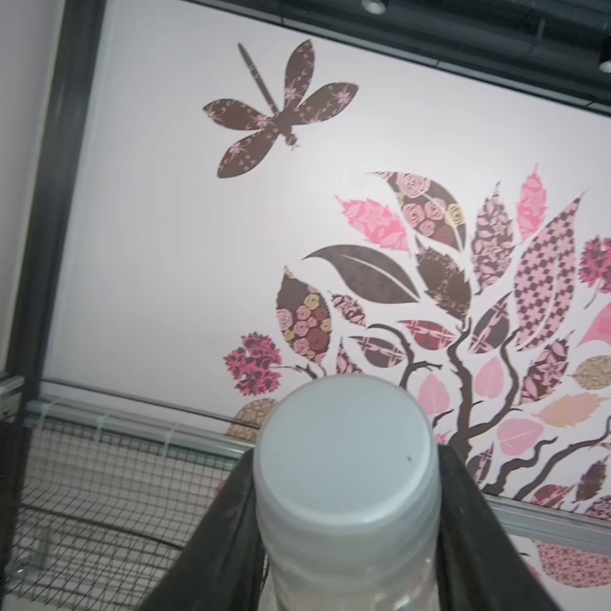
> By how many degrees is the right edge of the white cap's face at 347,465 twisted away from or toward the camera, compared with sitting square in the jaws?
Toward by 2°.
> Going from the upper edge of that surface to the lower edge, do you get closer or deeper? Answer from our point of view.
Closer.
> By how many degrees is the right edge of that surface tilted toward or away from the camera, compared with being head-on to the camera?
Toward by 2°.
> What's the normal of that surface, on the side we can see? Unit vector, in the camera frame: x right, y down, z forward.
(-0.09, -0.77, -0.63)
